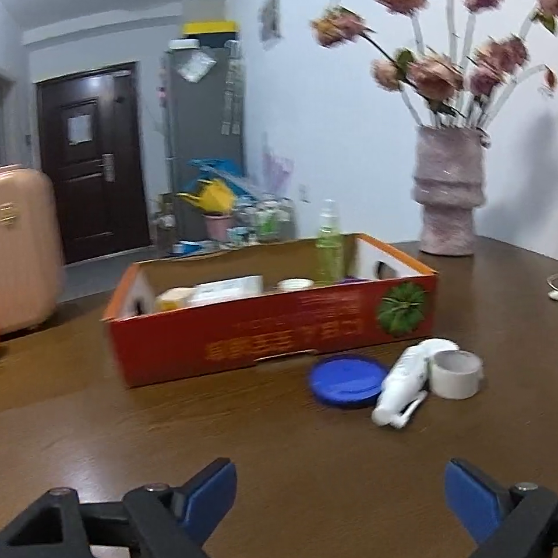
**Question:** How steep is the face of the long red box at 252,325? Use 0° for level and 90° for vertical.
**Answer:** 89 degrees

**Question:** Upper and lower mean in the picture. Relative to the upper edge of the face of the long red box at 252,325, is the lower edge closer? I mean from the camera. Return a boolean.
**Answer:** false

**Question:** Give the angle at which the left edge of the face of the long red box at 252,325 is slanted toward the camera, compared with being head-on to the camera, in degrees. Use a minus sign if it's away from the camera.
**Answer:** 9

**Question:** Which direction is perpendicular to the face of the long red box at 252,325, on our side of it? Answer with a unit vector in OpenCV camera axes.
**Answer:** (0.19, 0.31, -0.93)

